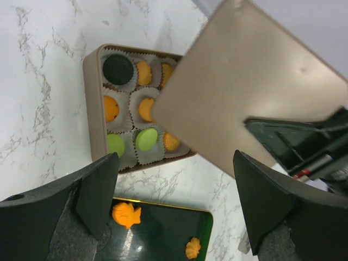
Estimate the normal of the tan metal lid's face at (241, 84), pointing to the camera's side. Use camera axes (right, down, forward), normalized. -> (-0.15, 0.34, -0.93)
